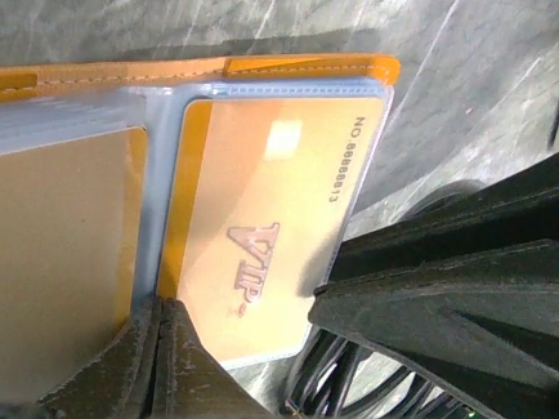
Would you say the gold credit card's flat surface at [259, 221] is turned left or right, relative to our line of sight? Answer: right
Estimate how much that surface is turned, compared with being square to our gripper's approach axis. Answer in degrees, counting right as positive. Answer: 24
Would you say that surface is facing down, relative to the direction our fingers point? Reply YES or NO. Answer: NO
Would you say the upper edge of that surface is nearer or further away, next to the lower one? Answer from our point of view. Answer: nearer
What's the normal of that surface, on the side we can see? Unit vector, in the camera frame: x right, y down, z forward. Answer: x=0.50, y=0.52, z=-0.69
